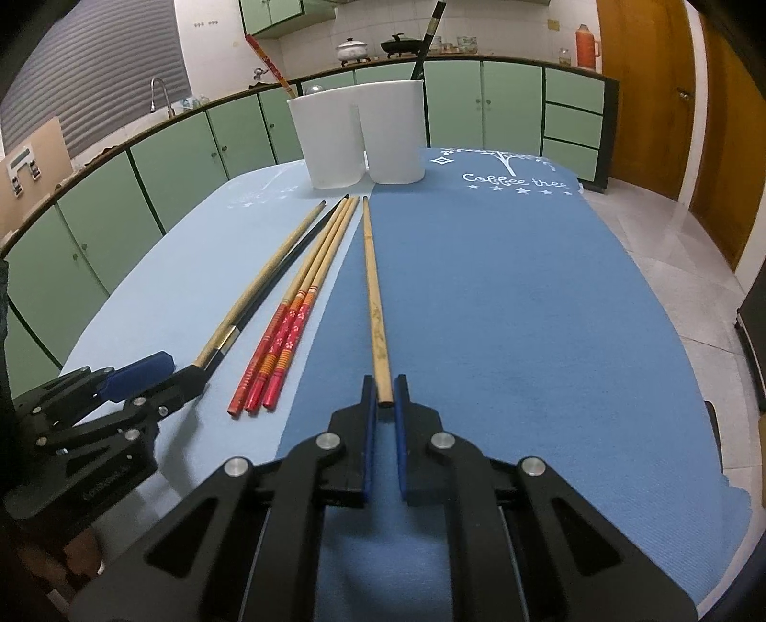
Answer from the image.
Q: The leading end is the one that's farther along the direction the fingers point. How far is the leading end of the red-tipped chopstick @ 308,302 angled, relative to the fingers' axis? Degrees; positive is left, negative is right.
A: -9
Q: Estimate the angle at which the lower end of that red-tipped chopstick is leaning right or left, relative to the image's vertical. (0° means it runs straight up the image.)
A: 24 degrees left.
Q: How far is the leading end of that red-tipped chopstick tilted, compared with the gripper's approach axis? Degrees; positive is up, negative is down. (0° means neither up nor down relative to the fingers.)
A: 32
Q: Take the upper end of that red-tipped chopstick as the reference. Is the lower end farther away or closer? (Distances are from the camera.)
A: Closer.
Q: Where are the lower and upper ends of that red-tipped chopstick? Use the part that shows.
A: 266,409 and 359,197
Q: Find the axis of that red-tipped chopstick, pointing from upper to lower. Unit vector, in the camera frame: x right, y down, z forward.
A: (-0.14, 0.71, -0.69)
